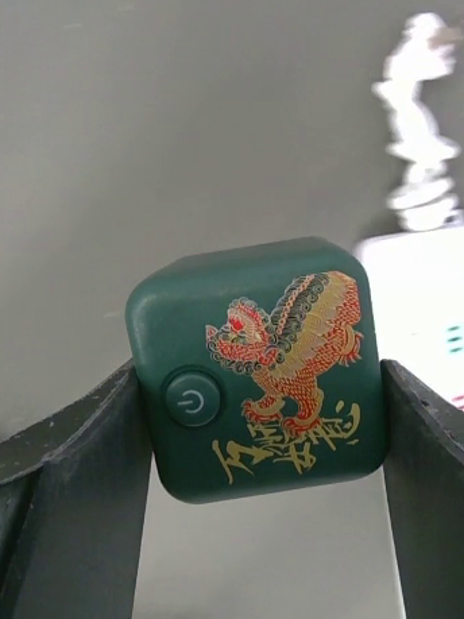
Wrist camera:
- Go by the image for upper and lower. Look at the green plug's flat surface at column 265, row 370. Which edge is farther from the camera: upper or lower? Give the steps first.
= Normal (right, down, forward): [-0.09, 0.14, -0.99]
Result: Lower.
